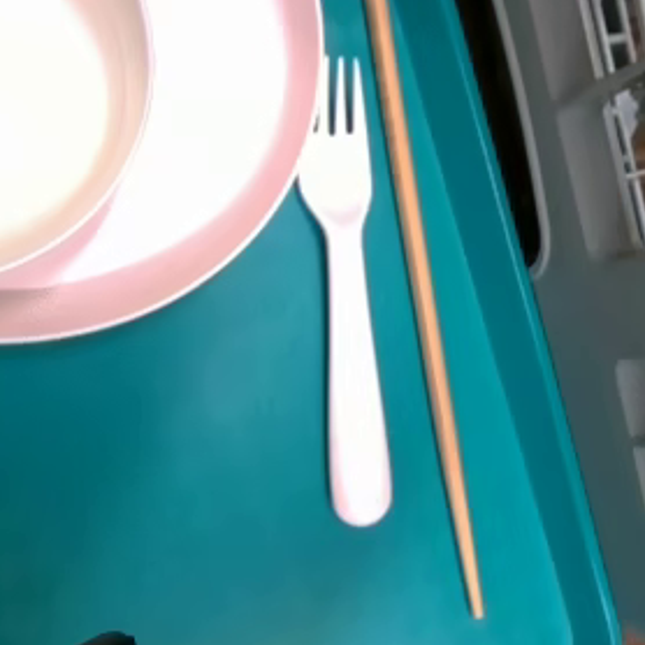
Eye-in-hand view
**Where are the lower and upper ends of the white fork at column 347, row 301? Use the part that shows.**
column 363, row 525 and column 330, row 58

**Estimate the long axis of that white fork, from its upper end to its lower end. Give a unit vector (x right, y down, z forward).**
x=0.06, y=1.00, z=-0.02

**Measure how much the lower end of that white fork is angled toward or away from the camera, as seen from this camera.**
Toward by 3°

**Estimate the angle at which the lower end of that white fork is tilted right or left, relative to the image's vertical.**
Right by 4°

